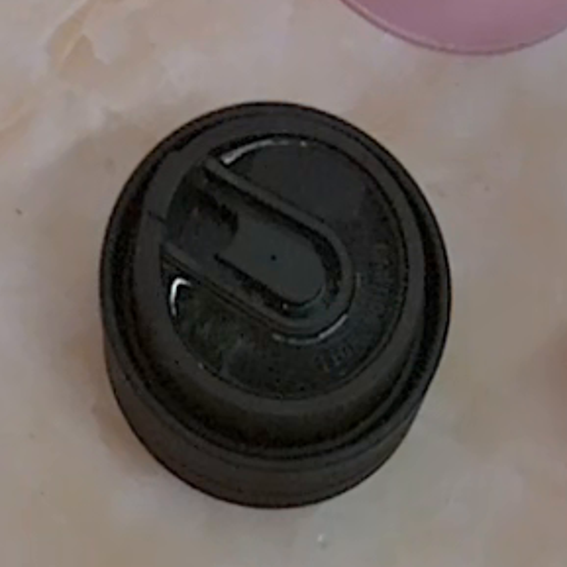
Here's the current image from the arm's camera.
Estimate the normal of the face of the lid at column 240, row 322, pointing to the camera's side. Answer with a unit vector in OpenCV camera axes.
(0.14, -0.37, -0.92)
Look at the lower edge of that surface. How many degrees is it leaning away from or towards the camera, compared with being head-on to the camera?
Towards by 20°.
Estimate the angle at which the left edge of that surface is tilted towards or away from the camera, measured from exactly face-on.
Towards by 6°.
